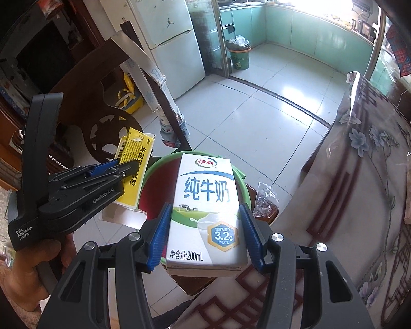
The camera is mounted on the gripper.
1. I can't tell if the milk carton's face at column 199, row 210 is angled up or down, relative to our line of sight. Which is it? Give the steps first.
Normal (right, down, forward): [0.12, -0.76, -0.64]
Result: up
